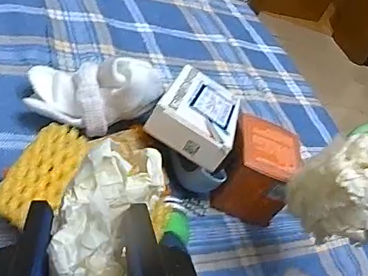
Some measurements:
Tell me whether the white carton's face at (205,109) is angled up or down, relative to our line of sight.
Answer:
up
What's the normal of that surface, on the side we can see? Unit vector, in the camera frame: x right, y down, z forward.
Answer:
(0.49, -0.74, -0.46)
